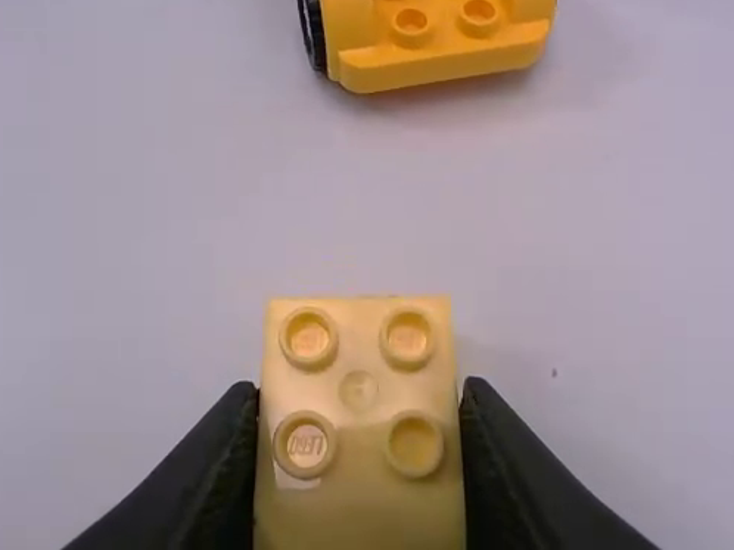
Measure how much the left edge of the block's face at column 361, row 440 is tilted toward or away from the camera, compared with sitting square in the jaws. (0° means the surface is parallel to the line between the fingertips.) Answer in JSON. {"direction": "toward", "degrees": 2}
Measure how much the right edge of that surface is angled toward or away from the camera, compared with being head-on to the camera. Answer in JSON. {"direction": "away", "degrees": 2}
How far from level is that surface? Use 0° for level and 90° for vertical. 1°
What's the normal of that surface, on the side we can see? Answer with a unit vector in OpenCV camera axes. x=0.04, y=-0.35, z=-0.93
